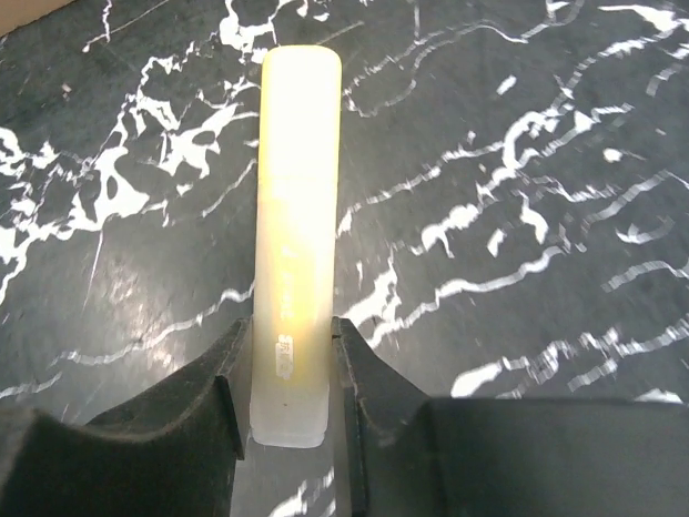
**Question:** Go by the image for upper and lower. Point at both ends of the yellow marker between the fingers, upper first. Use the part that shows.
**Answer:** <300, 45> and <289, 447>

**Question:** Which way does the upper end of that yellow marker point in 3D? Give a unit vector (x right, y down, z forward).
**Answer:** x=0.03, y=-1.00, z=-0.04

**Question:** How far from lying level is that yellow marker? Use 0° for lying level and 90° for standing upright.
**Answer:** 0°

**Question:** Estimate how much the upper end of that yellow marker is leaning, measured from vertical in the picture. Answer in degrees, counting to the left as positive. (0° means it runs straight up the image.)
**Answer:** -2

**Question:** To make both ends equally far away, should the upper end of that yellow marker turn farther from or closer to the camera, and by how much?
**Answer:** Turn it 2° farther from the camera

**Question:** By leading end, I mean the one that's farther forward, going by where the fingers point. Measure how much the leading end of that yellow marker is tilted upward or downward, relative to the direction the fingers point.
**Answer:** 44° upward

